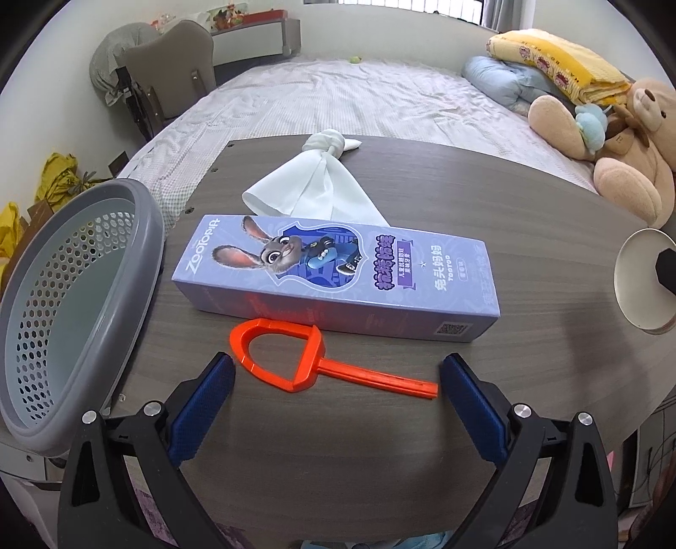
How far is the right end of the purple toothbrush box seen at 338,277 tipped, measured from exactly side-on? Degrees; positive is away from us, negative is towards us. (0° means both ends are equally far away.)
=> -5
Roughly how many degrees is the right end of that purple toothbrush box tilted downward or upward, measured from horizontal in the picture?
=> 6° downward.
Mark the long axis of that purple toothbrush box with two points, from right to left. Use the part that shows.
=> 502,296 and 174,260
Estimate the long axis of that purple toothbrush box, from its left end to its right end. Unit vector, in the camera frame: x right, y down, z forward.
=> [0.99, 0.11, -0.05]
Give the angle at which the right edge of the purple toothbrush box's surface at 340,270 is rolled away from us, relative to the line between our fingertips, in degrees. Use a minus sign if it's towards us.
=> 0
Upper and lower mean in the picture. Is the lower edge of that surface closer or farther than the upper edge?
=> Closer.
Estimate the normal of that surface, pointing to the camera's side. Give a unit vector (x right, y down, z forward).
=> [0.01, -0.55, -0.83]
